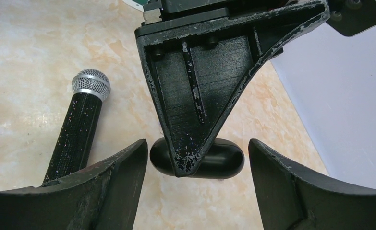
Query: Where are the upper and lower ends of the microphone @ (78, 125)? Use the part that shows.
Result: (97, 70) and (58, 185)
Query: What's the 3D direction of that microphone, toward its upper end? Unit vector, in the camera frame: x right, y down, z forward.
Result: (0.08, -0.89, 0.45)
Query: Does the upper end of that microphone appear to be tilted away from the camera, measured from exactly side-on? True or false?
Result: true
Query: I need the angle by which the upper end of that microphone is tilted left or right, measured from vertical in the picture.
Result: right by 19°
